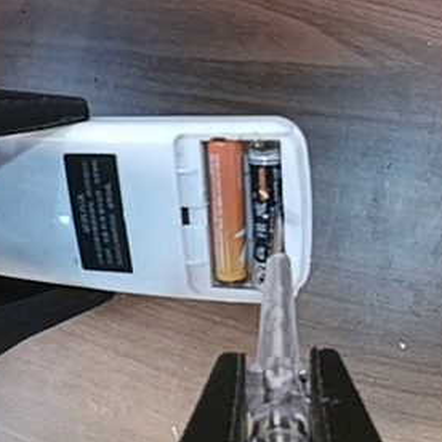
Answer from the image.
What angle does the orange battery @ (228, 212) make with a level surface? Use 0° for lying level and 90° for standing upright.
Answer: 28°
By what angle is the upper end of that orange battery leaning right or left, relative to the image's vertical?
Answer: left by 3°
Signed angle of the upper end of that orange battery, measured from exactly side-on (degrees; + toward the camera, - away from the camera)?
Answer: 22
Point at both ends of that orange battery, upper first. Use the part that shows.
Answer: (224, 141) and (232, 284)
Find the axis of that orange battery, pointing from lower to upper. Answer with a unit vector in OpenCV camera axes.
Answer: [-0.05, -0.92, -0.39]
